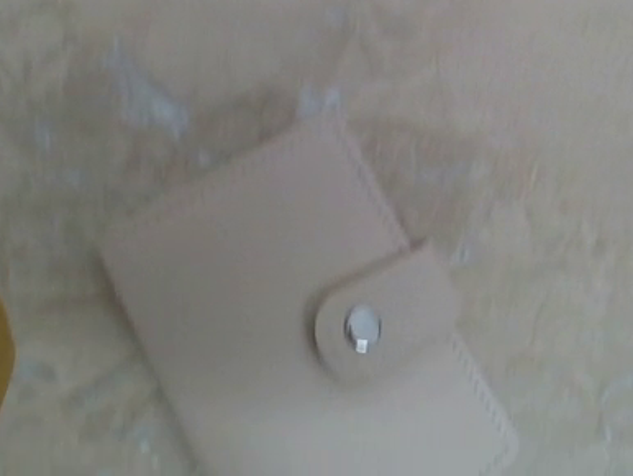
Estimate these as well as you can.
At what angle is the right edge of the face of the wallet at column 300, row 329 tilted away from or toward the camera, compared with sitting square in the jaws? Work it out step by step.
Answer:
Normal (right, down, forward): [0.22, -0.02, -0.97]
Line between the fingertips: [1.00, 0.01, 0.00]
Result: 13° away from the camera
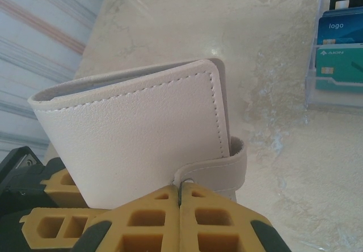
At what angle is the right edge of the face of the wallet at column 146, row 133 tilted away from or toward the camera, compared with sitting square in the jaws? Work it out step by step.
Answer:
Normal (right, down, forward): [0.04, 0.57, -0.82]
Line between the fingertips: [1.00, 0.00, -0.01]
Result: 3° away from the camera
